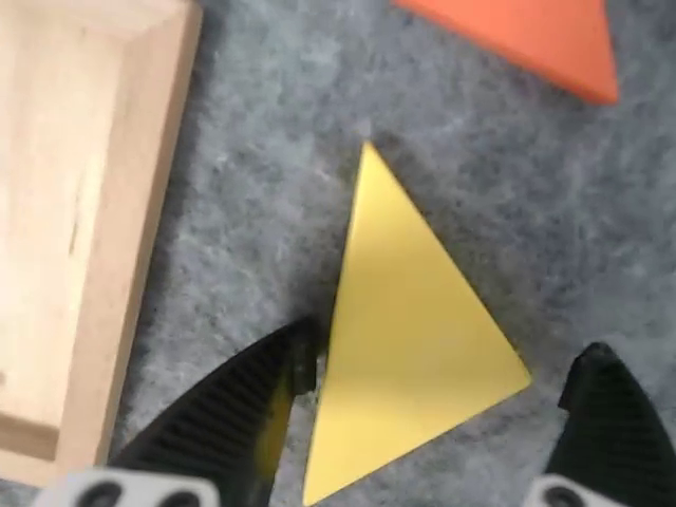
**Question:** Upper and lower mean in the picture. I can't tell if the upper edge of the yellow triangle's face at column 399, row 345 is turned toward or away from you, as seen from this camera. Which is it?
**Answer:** toward

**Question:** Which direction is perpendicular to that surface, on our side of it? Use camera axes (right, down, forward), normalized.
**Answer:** (-0.07, 0.31, -0.95)

